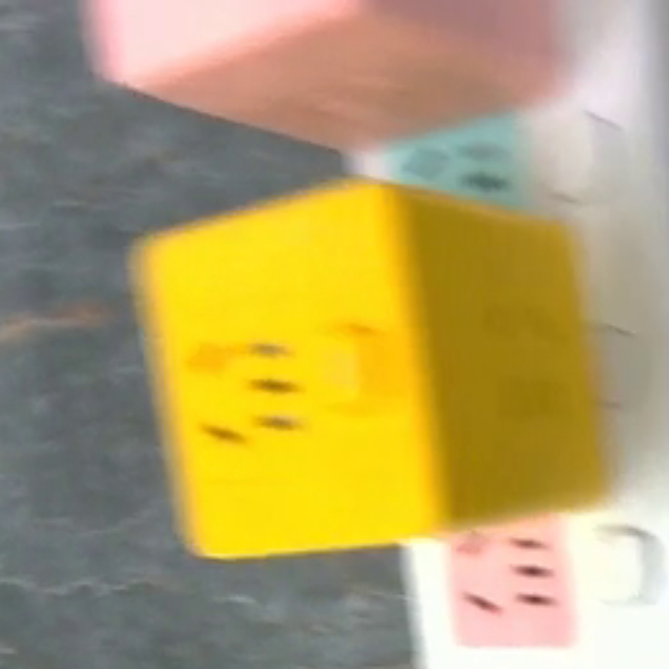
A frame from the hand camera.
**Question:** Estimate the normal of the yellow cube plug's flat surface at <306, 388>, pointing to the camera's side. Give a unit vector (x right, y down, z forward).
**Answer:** x=-0.67, y=-0.02, z=-0.74

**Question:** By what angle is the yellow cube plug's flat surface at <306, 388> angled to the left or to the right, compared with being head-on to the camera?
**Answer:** left by 44 deg

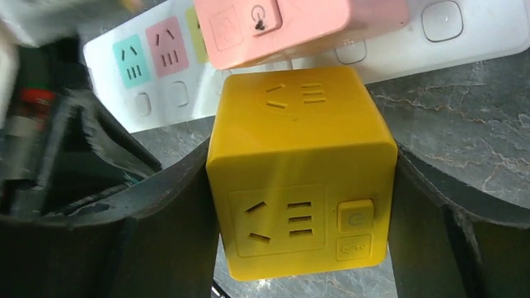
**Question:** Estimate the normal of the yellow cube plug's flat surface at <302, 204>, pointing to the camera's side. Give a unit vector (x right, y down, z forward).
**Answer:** x=0.01, y=0.53, z=-0.85

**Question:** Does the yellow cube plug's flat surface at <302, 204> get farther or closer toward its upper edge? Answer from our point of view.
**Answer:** closer

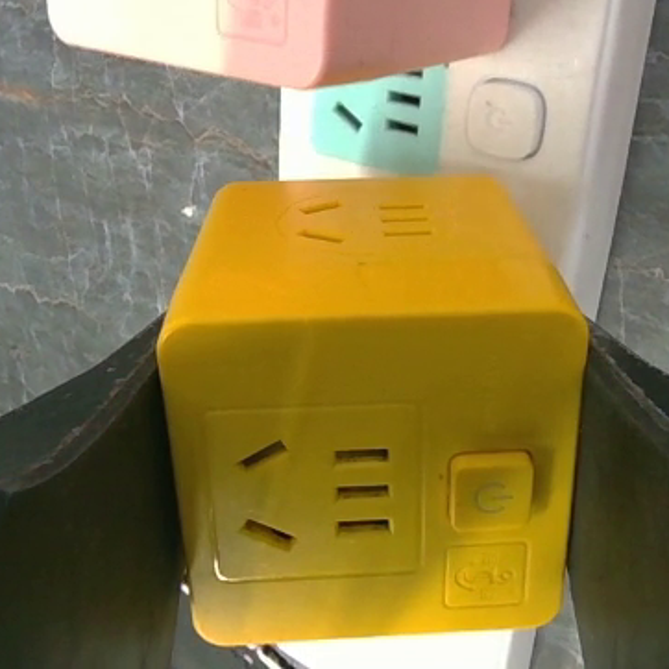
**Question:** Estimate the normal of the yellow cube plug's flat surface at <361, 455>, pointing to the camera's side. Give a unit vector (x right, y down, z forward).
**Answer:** x=0.00, y=0.41, z=-0.91

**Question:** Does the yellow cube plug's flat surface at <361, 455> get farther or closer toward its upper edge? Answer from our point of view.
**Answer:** closer

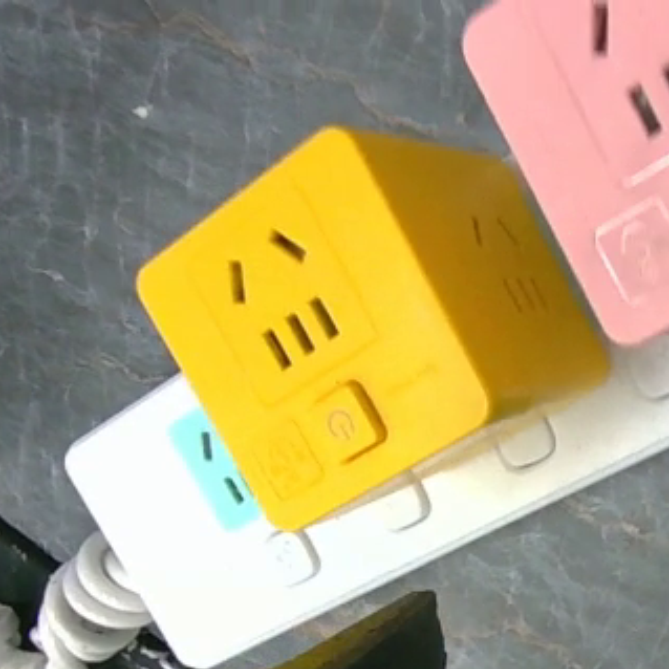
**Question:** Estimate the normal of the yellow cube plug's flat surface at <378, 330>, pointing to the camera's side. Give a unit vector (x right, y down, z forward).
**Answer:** x=-0.60, y=0.09, z=-0.80

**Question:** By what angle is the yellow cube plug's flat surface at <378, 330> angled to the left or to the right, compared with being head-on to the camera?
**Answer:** left by 35 deg

